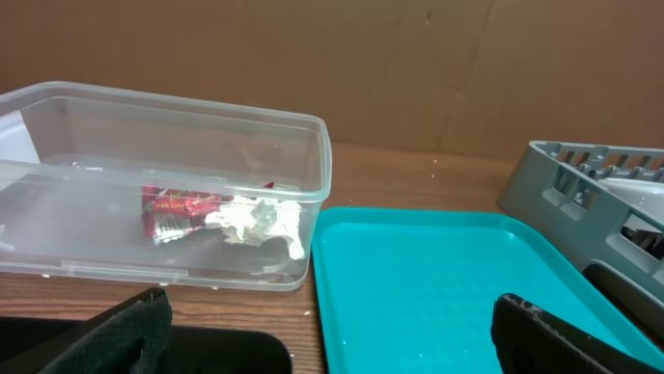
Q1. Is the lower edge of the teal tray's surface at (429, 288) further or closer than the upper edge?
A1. Closer.

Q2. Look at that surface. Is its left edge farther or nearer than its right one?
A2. Nearer.

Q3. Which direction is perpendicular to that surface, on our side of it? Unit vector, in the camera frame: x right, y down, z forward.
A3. x=0.16, y=-0.85, z=-0.50

